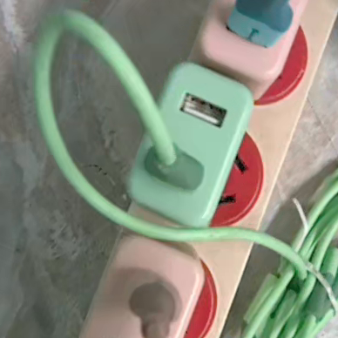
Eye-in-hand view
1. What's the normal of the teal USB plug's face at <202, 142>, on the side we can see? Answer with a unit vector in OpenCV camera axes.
[-0.21, 0.02, -0.98]
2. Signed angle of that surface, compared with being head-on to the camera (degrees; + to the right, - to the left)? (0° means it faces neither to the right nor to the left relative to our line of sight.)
-9
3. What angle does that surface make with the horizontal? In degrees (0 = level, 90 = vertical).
12 deg.
